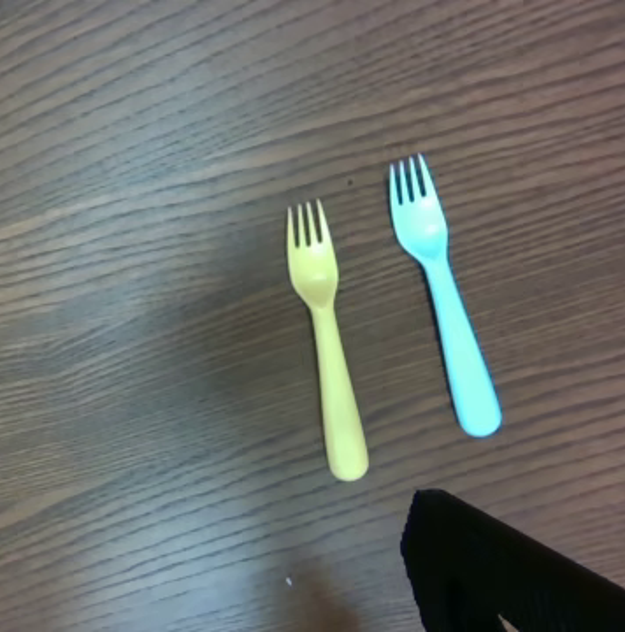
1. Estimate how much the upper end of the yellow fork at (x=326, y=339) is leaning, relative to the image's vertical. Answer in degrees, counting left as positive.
10
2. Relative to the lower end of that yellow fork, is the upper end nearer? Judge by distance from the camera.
Yes
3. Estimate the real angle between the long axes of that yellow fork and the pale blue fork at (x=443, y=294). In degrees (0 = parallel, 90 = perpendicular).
8°
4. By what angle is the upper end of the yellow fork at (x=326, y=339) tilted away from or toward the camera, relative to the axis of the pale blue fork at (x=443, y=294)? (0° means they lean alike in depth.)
2° away
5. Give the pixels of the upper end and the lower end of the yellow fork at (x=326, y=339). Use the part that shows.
(x=302, y=204) and (x=352, y=480)
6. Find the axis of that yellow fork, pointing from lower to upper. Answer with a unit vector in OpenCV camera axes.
(-0.17, -0.97, -0.17)
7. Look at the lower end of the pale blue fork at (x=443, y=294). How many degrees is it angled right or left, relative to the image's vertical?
18° right
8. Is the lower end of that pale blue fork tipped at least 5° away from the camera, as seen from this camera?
Yes
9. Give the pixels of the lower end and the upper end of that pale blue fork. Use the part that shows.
(x=488, y=435) and (x=400, y=160)
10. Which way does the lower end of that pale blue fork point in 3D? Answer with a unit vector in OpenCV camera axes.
(0.30, 0.93, 0.20)
